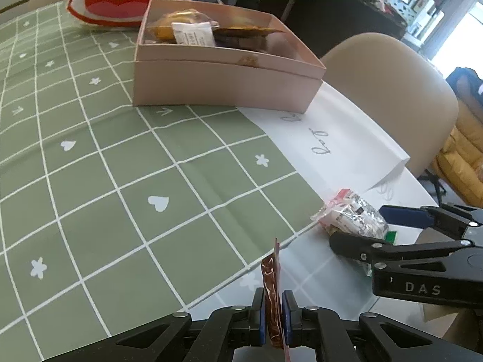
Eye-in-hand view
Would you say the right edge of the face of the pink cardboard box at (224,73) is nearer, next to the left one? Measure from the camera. no
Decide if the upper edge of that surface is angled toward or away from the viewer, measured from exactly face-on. toward
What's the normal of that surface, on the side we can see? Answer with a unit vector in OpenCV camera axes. [0.27, 0.75, -0.60]
